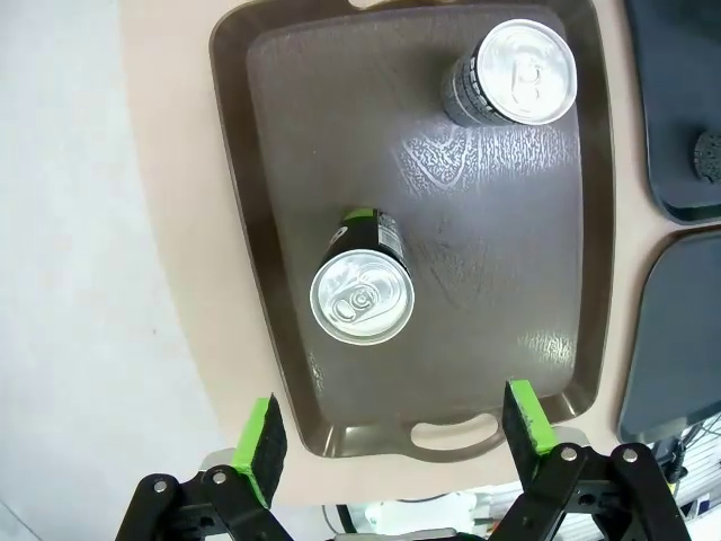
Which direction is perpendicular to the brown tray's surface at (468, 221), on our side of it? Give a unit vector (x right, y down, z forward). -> [-0.02, 0.34, -0.94]
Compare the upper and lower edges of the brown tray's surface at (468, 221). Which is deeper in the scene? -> Lower
